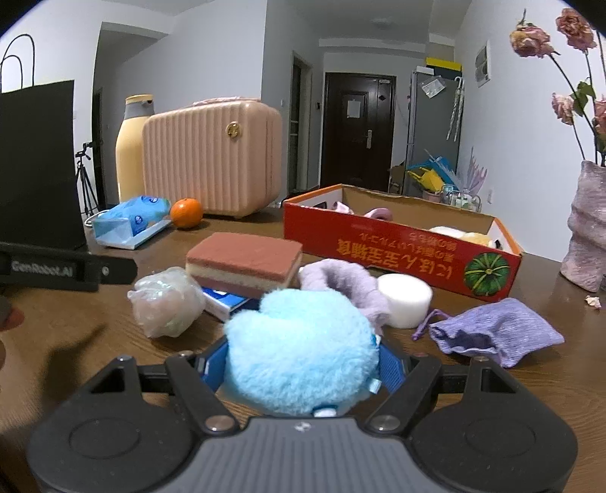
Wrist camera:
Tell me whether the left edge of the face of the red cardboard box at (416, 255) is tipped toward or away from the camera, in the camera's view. away from the camera
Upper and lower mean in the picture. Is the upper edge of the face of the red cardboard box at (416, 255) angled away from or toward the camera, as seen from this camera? toward the camera
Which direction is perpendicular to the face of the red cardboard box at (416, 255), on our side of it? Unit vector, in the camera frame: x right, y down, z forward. (-0.48, 0.35, -0.80)
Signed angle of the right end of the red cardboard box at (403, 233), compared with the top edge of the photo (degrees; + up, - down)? -13
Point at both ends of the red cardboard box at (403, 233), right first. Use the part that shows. (520, 264) and (282, 209)
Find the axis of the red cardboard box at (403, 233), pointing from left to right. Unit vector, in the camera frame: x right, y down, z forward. (0.88, 0.21, -0.42)
